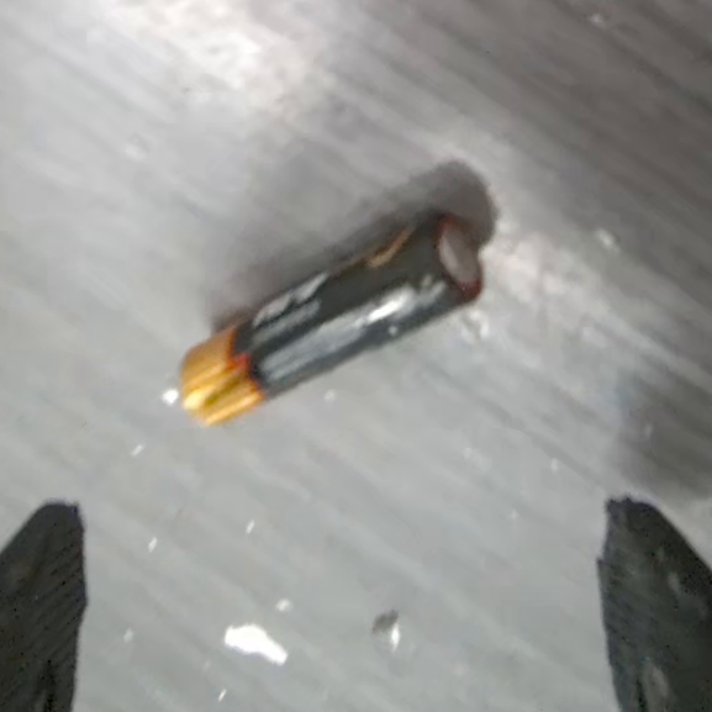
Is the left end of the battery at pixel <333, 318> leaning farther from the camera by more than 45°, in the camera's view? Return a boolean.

false

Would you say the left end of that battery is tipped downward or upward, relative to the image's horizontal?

down

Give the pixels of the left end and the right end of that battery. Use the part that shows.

<181, 399> and <477, 242>

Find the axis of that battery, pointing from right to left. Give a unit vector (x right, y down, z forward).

[-0.78, 0.35, 0.52]

